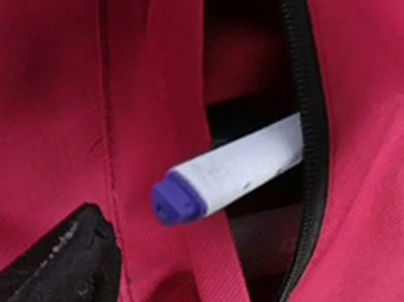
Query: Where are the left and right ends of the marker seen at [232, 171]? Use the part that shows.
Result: [155, 213] and [307, 128]
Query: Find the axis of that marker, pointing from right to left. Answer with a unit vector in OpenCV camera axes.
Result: (-0.75, 0.38, -0.55)
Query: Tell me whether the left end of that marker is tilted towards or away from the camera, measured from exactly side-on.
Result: Towards
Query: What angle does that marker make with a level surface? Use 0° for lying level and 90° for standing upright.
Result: 30 degrees
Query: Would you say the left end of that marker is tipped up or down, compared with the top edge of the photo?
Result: Down
